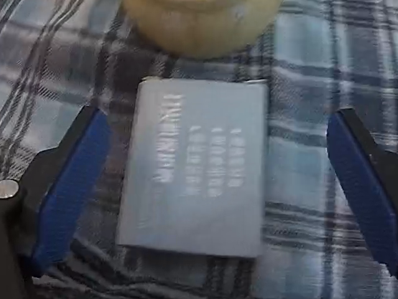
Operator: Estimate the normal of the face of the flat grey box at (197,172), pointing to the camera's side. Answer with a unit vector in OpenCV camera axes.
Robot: [-0.08, -0.26, -0.96]
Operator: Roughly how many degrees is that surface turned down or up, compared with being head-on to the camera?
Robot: Up by 12 deg
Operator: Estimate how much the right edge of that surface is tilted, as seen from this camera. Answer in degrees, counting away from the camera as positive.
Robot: -5
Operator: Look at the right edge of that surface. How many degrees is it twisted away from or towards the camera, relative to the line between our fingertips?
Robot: Towards by 3 deg
